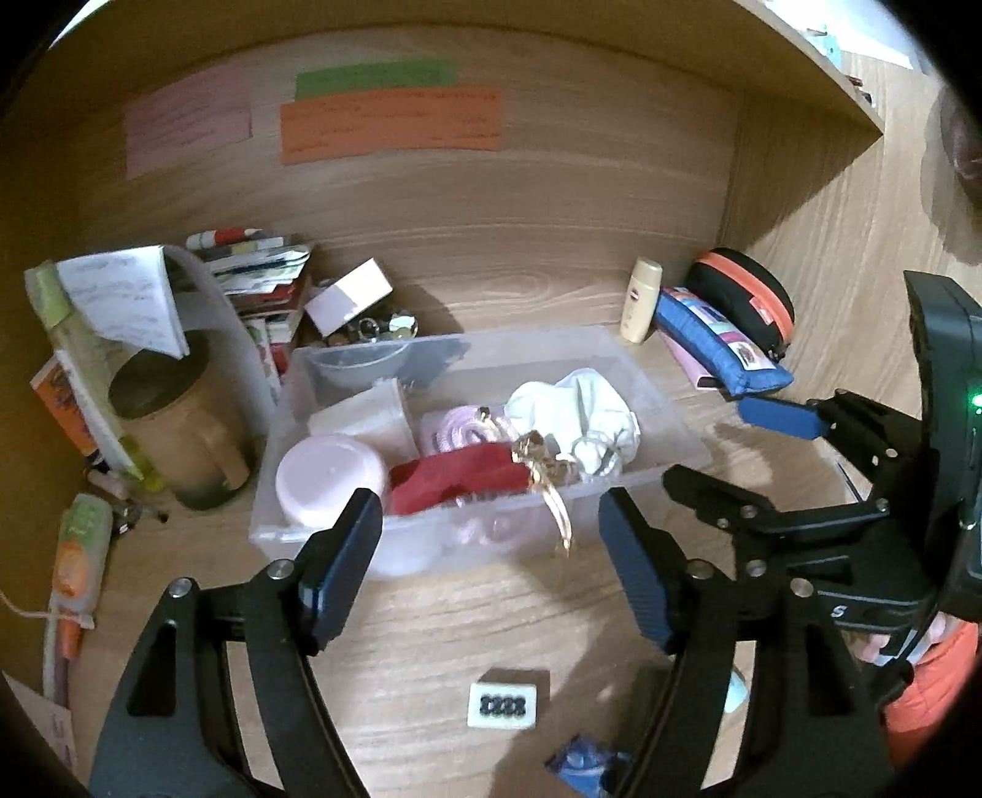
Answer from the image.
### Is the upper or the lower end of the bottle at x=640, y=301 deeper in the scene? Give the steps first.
Ends: lower x=630, y=342; upper x=649, y=259
Axis, upper to lower (right, down, forward): x=-0.03, y=0.77, z=0.64
Result: Lower

